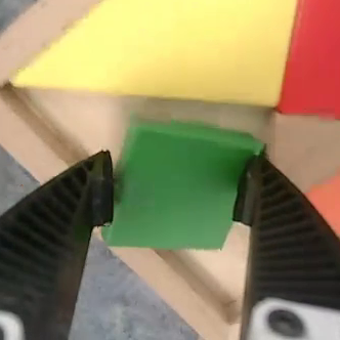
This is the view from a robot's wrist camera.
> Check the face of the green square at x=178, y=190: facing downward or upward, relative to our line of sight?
down
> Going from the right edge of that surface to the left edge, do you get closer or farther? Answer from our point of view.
closer
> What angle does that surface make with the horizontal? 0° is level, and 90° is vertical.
11°
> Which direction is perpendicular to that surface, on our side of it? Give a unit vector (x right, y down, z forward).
(0.11, 0.53, -0.84)
